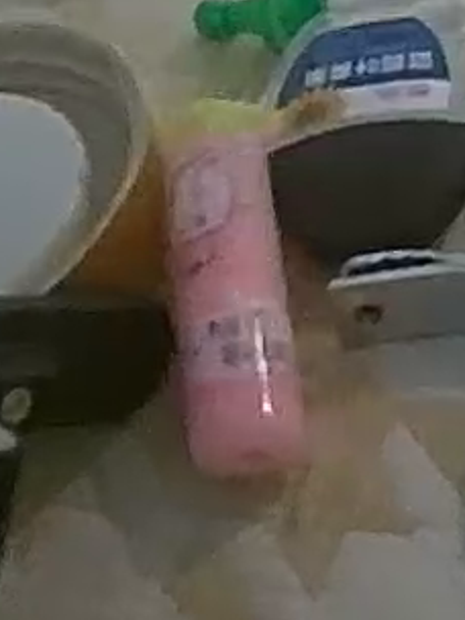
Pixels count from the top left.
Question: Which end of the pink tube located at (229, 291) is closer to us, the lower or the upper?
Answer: the lower end

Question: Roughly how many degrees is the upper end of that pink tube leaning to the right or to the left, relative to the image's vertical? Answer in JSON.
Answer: {"direction": "left", "degrees": 6}

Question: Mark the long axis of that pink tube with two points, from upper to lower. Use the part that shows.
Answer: (211, 101) and (253, 481)

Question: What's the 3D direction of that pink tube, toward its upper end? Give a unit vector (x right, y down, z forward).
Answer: x=-0.11, y=-0.87, z=0.48

